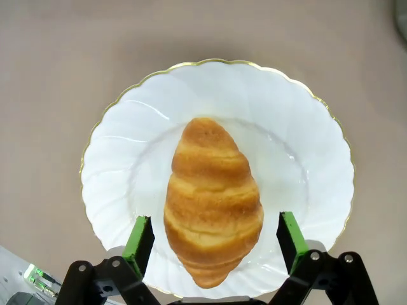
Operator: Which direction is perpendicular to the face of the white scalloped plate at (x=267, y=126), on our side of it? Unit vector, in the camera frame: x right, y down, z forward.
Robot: (-0.07, 0.33, -0.94)
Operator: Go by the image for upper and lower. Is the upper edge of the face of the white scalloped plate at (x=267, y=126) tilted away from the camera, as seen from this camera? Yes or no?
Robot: No
